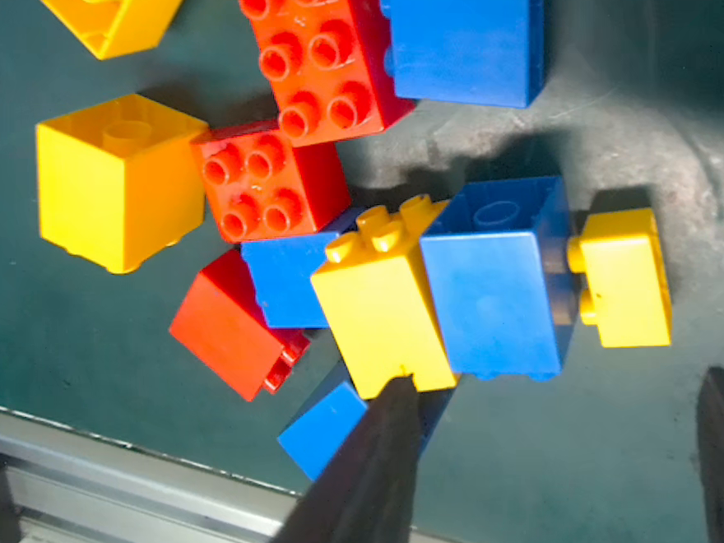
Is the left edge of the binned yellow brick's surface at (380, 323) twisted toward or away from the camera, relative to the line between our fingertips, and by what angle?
Away by 11 deg.
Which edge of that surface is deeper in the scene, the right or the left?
Left.
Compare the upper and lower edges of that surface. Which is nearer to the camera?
Upper.
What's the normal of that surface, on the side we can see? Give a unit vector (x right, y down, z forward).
x=-0.44, y=0.51, z=-0.74
